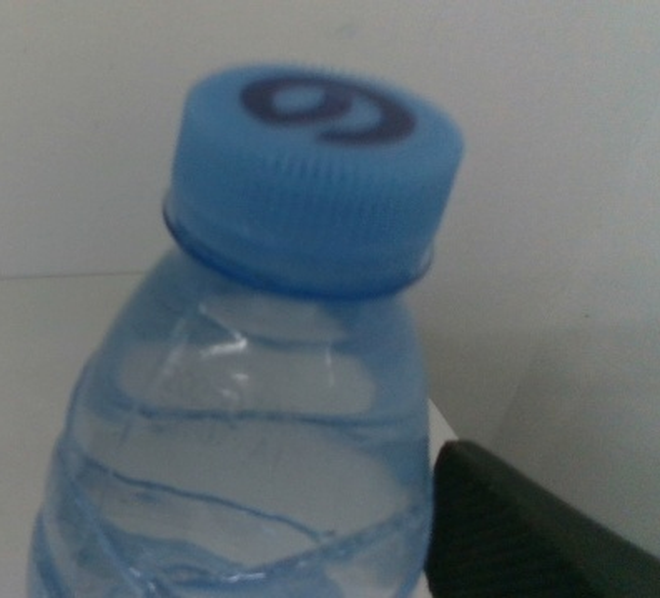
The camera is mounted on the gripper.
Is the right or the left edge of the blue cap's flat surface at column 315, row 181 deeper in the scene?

right

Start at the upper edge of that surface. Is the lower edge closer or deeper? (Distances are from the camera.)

deeper

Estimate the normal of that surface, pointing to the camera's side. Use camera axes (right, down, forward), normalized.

[0.36, 0.61, -0.71]

